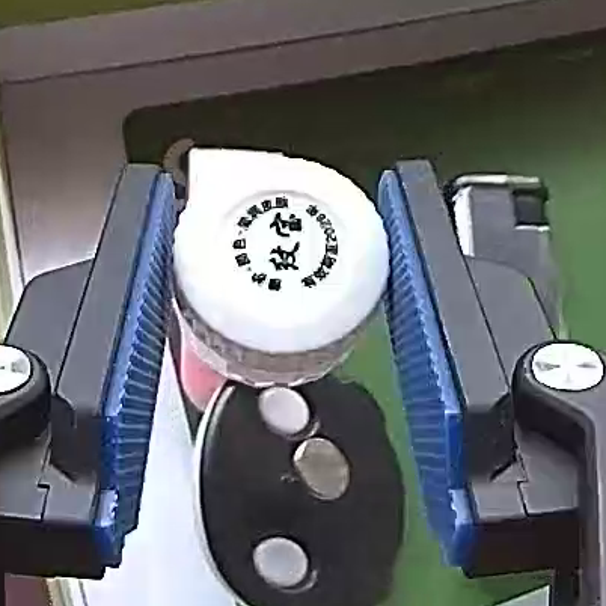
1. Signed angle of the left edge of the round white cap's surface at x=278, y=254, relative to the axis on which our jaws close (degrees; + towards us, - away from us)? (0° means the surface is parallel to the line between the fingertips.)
-1
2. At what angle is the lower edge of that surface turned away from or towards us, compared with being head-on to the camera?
23 degrees towards
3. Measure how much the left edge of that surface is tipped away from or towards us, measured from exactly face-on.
1 degree towards
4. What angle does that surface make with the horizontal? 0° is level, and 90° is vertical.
6 degrees
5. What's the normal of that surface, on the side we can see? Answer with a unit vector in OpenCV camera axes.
x=0.04, y=-0.34, z=-0.94
